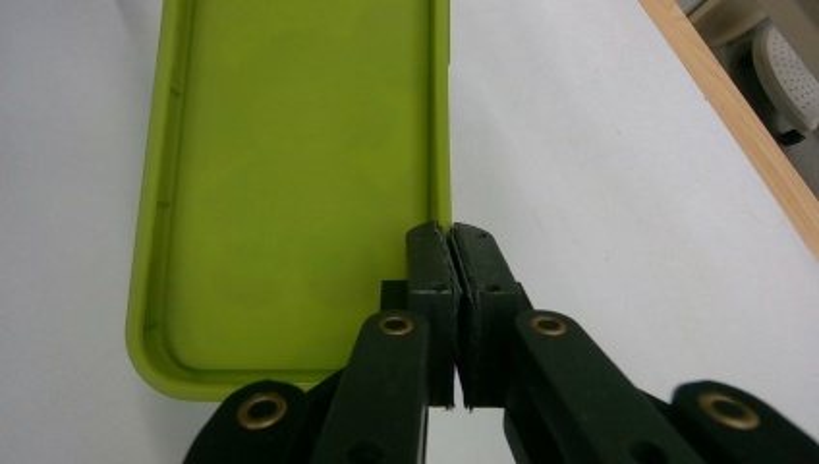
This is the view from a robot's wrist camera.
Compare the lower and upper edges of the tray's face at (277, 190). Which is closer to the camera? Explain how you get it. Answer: Normal (right, down, forward): (0.06, -0.16, -0.98)
Result: the lower edge
